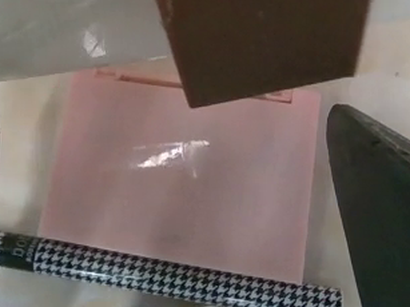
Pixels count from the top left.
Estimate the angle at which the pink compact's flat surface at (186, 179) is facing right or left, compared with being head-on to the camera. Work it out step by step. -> Normal (right, down, forward): x=-0.10, y=-0.08, z=-0.99
Result: 8° left
